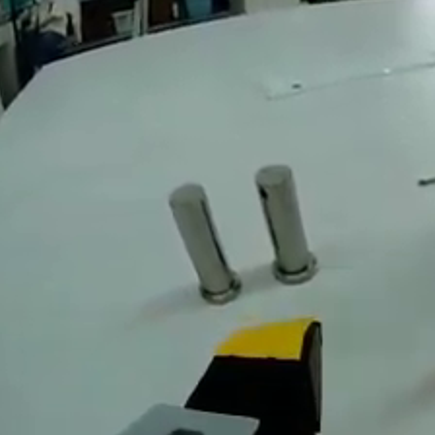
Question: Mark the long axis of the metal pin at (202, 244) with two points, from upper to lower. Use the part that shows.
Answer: (181, 186) and (227, 301)

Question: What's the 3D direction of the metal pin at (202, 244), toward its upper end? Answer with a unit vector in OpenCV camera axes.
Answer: x=-0.26, y=-0.79, z=-0.56

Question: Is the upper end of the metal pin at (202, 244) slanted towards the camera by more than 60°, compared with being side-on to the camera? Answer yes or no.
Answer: no

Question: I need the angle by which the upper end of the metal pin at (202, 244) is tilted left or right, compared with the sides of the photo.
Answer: left by 22°

